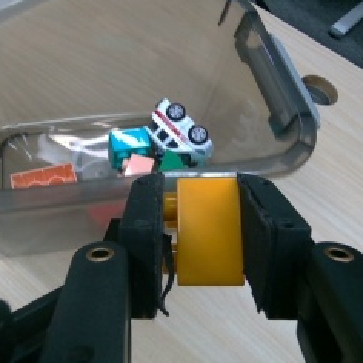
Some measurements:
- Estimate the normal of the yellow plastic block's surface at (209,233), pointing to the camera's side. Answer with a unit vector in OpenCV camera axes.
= [0.00, -0.25, -0.97]
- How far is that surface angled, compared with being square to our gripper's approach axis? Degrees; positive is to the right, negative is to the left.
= -2
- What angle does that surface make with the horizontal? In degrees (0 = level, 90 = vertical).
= 18°
